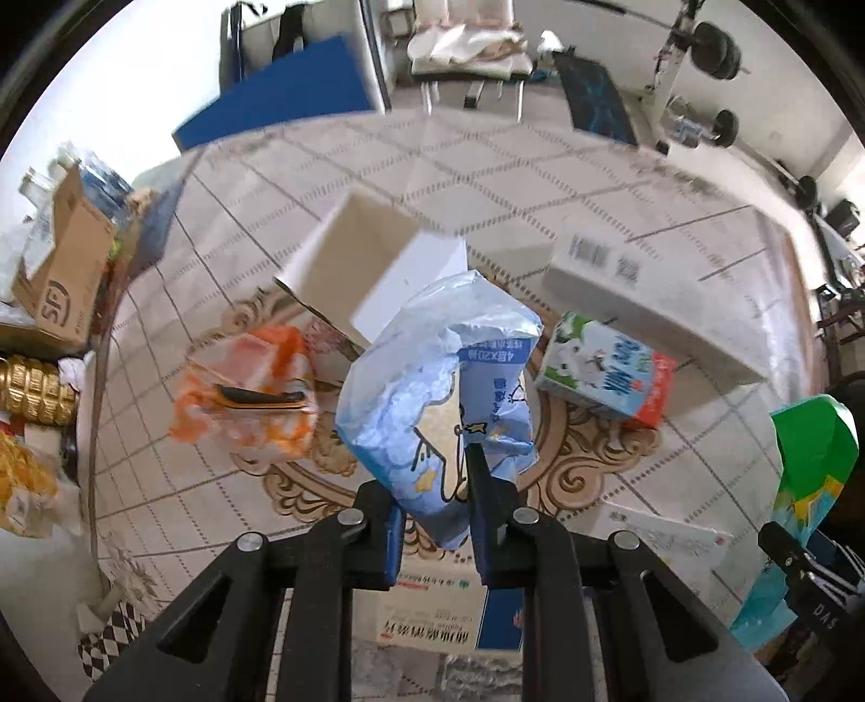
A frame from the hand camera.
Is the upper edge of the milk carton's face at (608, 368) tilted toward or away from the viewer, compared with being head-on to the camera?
Away.

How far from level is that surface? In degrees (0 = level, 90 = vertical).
1°.

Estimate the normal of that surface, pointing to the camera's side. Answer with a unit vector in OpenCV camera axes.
(-0.11, -0.28, -0.95)

